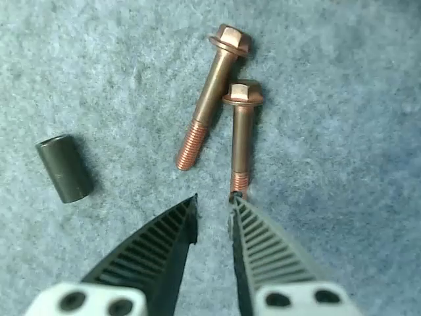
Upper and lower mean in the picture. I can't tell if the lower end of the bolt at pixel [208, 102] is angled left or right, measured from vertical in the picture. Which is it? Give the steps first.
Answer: Ends: lower [183, 170]; upper [235, 28]
Result: left
